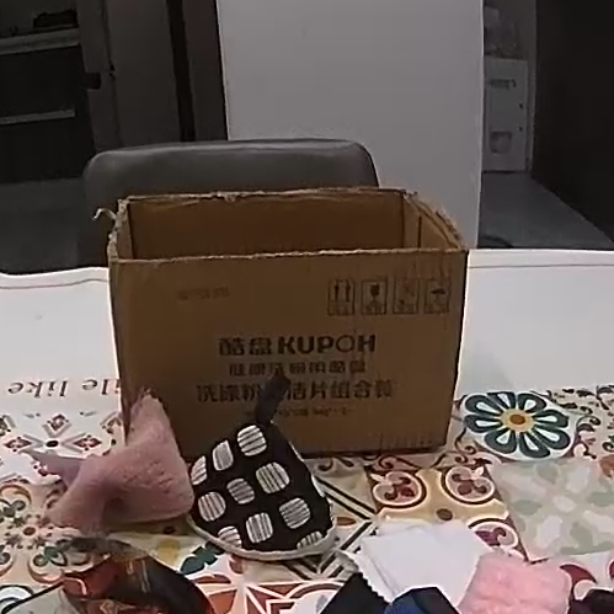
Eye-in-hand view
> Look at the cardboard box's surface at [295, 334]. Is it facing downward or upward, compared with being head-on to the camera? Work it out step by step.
Normal (right, down, forward): (0.12, 0.42, -0.90)
Result: down
